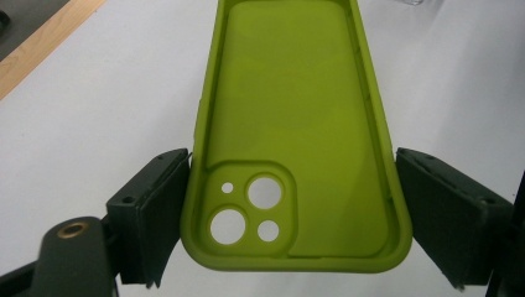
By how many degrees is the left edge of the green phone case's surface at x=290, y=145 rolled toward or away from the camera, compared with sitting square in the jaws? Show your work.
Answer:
Normal (right, down, forward): x=-0.03, y=-0.48, z=-0.88
Line between the fingertips: x=1.00, y=0.00, z=0.00
Result: 2 deg away
